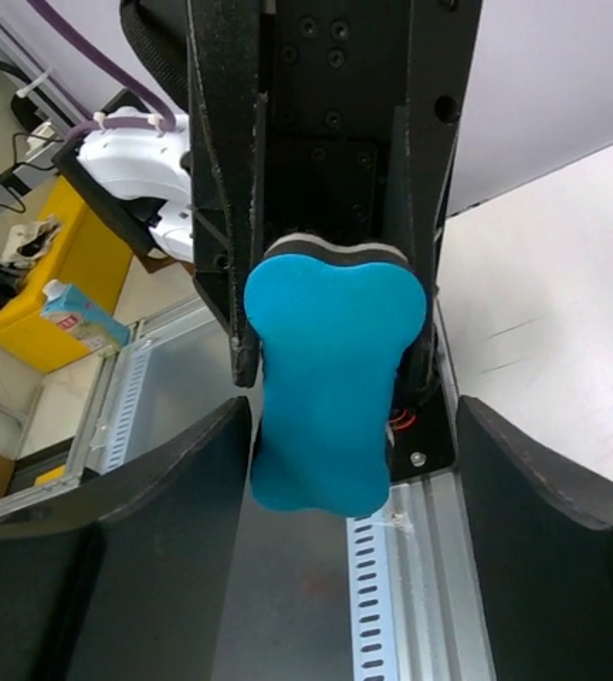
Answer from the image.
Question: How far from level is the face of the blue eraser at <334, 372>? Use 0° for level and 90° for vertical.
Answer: 71°

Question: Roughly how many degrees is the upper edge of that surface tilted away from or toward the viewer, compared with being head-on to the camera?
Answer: Toward the viewer by 28°

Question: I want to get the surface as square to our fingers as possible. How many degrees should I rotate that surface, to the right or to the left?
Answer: Turn it to the left by 4°

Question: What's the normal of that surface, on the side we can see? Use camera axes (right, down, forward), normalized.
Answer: (-0.03, 0.43, -0.90)

